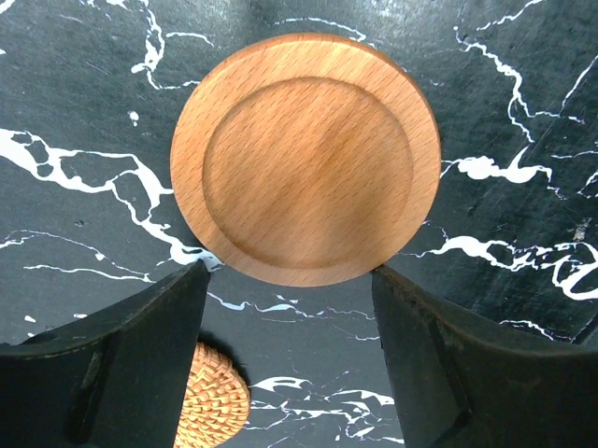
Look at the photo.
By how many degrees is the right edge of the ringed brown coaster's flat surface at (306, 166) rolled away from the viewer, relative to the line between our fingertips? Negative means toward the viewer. 2
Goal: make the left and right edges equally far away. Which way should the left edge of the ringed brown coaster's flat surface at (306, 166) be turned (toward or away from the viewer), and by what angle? Turn it 3° away from the viewer.
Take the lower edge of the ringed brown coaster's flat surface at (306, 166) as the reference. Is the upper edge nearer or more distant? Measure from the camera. Nearer.
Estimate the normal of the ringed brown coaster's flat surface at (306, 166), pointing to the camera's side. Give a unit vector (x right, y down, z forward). x=0.04, y=0.55, z=-0.84
